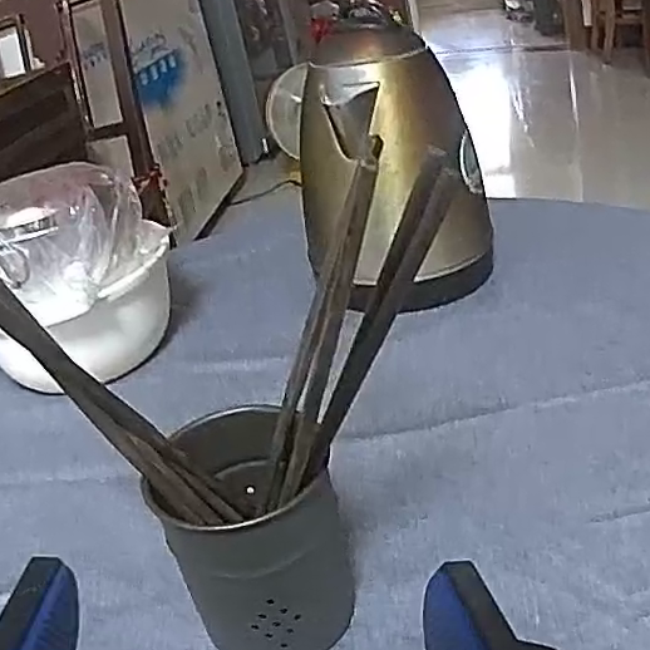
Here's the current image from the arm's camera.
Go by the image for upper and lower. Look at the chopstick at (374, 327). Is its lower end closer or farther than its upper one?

farther

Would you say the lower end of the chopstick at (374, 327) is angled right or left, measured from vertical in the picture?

left

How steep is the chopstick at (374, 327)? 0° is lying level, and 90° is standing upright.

60 degrees

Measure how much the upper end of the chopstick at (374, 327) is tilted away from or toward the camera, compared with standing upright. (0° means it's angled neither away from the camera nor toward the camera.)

1 degree toward

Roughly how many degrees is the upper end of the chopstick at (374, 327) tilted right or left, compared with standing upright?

30 degrees right

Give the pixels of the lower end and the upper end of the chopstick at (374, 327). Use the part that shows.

(294, 499) and (449, 154)

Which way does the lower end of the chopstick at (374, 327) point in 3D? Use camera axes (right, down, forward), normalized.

[-0.34, 0.82, 0.47]

